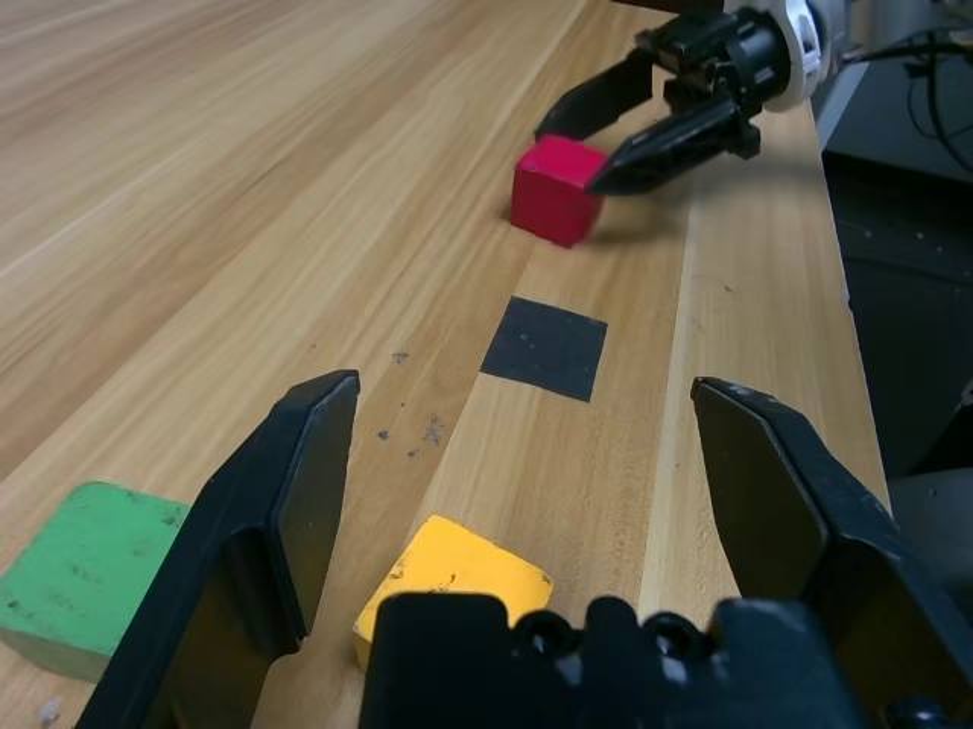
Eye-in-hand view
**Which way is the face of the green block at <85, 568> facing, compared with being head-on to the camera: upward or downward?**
Up

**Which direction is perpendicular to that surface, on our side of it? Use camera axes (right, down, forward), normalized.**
[0.11, -0.70, -0.71]

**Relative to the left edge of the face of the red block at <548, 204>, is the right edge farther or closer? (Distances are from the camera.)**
Closer

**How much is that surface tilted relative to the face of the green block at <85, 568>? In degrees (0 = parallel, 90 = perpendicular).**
86 degrees

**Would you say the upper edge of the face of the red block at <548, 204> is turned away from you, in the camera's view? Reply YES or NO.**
NO

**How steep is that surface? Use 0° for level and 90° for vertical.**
87 degrees

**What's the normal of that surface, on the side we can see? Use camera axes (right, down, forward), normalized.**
[-0.53, 0.61, -0.59]

